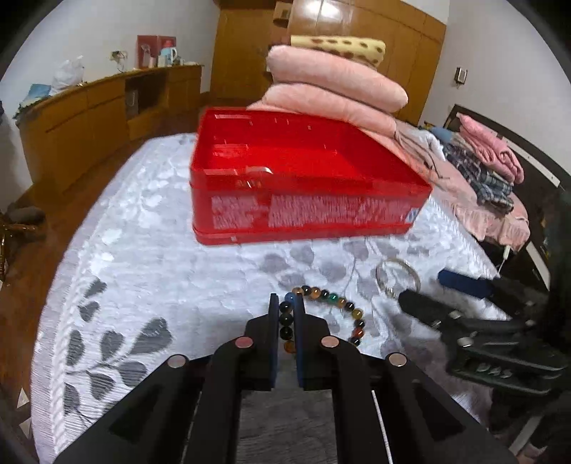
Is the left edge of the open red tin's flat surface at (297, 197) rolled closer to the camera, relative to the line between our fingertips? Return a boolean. True
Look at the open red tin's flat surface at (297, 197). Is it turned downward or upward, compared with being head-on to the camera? Downward
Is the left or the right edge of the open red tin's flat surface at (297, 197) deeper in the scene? The right edge
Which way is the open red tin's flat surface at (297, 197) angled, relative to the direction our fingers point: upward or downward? Downward
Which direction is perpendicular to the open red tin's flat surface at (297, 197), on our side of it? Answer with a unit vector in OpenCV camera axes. x=0.25, y=0.68, z=-0.69
